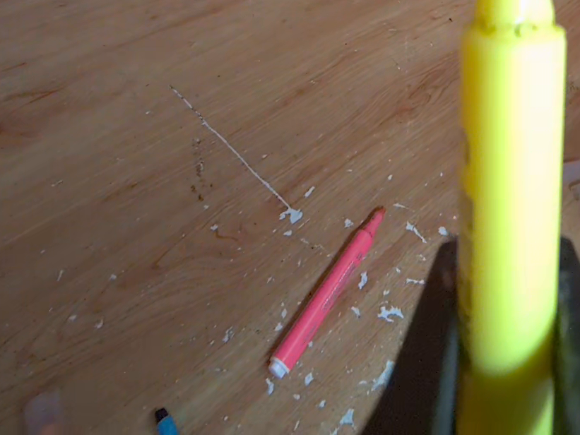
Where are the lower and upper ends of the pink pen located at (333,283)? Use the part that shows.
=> (273,375) and (383,208)
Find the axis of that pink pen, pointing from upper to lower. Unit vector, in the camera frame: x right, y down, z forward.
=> x=-0.62, y=0.73, z=-0.29
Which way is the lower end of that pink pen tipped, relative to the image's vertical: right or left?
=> left
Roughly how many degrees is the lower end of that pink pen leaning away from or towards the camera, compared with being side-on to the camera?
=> towards by 16 deg
